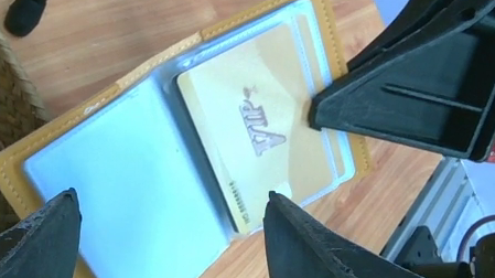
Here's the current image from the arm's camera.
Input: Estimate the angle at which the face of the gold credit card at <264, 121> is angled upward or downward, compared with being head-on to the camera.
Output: 17° down.
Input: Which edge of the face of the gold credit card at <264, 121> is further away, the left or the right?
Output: Right.
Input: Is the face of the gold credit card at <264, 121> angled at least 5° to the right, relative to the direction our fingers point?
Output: Yes.
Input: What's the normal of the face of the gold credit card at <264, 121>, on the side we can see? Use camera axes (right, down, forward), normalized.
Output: [0.47, 0.29, -0.83]
